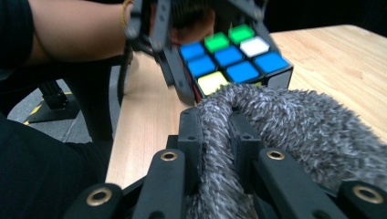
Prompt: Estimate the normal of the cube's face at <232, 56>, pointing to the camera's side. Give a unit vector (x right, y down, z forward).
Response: [-0.11, -0.56, -0.82]

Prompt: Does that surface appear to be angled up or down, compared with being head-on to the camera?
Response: Up

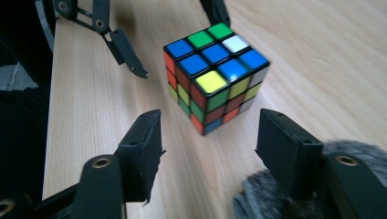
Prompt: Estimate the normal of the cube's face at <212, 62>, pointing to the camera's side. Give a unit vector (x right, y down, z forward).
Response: [0.01, -0.49, -0.87]

